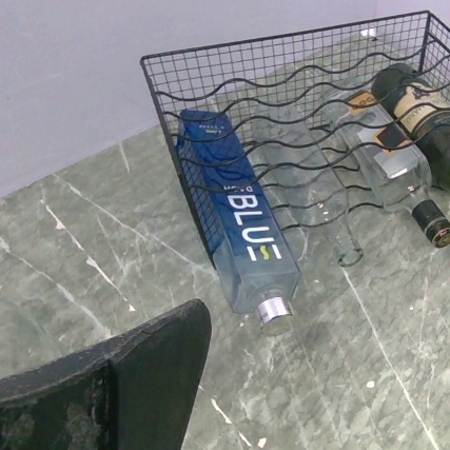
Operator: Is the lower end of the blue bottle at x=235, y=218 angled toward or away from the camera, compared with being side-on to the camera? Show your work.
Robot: Ends: lower x=276, y=320; upper x=192, y=107
Axis, upper to lower (right, down, forward): x=0.24, y=0.69, z=-0.68
Result: toward the camera
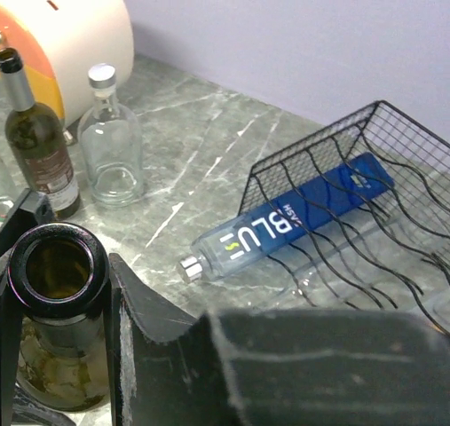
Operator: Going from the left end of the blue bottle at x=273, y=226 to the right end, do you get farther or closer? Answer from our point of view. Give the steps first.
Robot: Ends: right x=383, y=167; left x=182, y=276
Axis, left to right (right, down, forward): x=0.78, y=-0.43, z=0.44
Result: farther
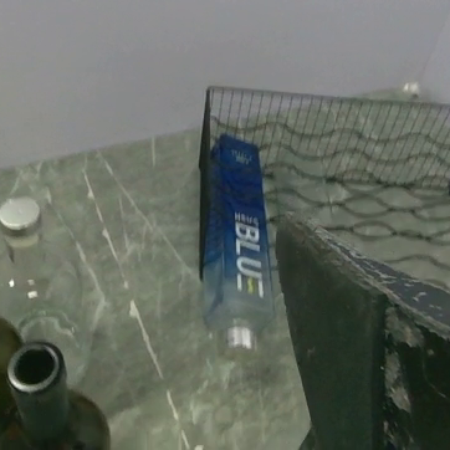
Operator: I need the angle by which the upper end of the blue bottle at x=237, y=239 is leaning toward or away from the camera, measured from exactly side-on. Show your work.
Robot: Ends: upper x=234, y=134; lower x=239, y=349
Axis, lower to upper (right, down, forward): x=0.00, y=-0.76, z=0.65
Result: away from the camera by 41 degrees
